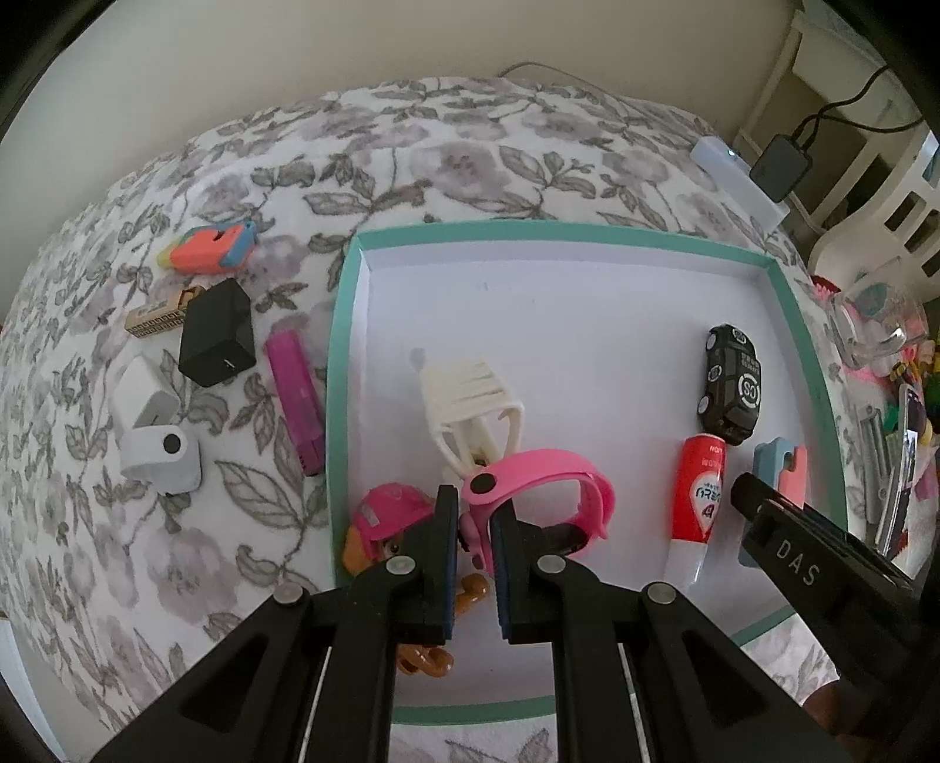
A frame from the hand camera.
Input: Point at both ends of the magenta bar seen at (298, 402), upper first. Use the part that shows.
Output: (281, 331) and (320, 472)
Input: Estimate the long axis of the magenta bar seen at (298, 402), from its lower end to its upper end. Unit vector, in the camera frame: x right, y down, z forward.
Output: (-0.42, -0.85, 0.33)
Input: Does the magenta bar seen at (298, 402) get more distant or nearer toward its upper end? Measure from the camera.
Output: More distant.
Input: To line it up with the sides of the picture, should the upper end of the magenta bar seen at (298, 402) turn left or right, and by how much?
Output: Turn it right by 15 deg.
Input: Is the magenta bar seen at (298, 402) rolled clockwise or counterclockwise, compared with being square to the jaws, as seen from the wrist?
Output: Counterclockwise.
